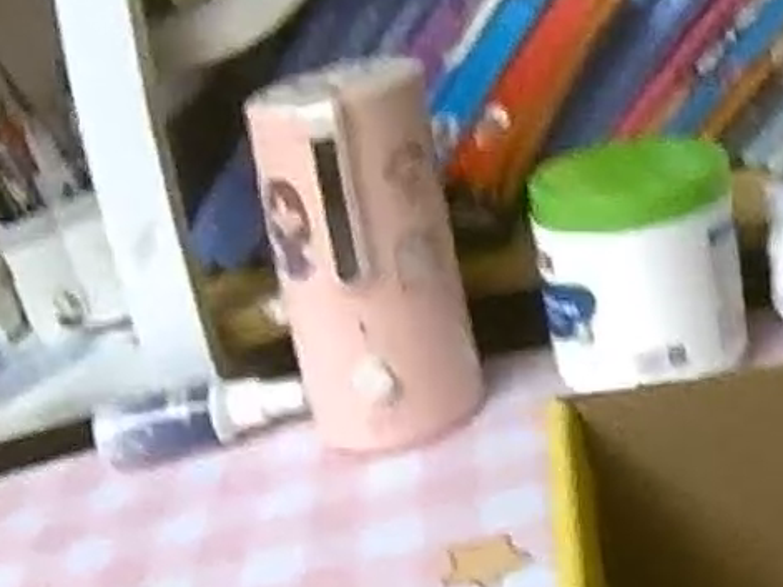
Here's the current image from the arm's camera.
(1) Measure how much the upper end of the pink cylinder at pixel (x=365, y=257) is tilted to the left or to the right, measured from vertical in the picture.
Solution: 11° left
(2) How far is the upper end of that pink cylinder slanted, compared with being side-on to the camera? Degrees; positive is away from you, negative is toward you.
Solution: -18
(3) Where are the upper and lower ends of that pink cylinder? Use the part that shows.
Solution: (x=332, y=65) and (x=408, y=448)
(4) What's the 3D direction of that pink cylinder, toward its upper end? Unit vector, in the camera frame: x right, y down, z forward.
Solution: x=-0.22, y=-0.92, z=-0.33
